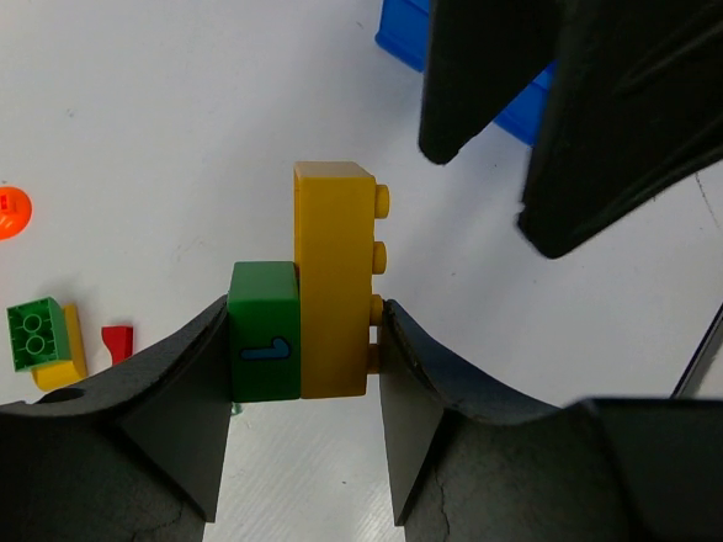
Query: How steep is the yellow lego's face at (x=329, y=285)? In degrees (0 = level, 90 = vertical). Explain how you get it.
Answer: Normal (right, down, forward): (0.16, 0.31, -0.94)
Up: (0.08, -0.19, -0.98)
Result: 29 degrees.
